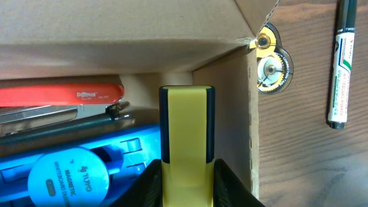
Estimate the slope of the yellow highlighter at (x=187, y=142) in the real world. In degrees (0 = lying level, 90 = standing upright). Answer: 1 deg
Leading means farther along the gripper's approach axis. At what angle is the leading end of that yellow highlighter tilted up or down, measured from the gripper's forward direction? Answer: up by 70 deg
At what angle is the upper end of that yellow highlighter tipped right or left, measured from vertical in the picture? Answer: 0 deg
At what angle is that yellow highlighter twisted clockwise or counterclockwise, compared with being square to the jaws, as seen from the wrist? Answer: counterclockwise by 1 deg
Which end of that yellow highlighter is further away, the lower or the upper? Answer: lower
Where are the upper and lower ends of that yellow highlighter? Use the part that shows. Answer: (x=187, y=85) and (x=187, y=206)
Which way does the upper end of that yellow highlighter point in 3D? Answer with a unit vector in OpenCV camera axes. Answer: x=0.00, y=-1.00, z=-0.10
